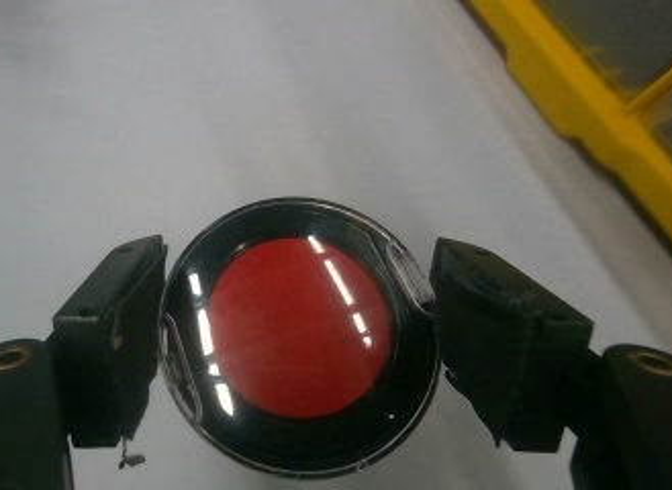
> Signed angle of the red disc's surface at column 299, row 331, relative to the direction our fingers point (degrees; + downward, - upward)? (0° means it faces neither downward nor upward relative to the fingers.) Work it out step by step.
Normal (right, down, forward): [0.17, -0.43, -0.88]
Fingers: [-0.18, -0.31, 0.93]
Result: -44
